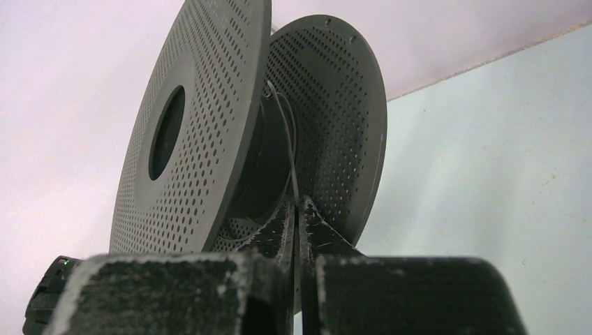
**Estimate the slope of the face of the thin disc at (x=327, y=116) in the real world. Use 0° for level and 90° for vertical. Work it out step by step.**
Normal (right, down, forward): x=-0.77, y=-0.22, z=-0.60
Up: x=-0.77, y=-0.53, z=-0.36
Result: 23°.

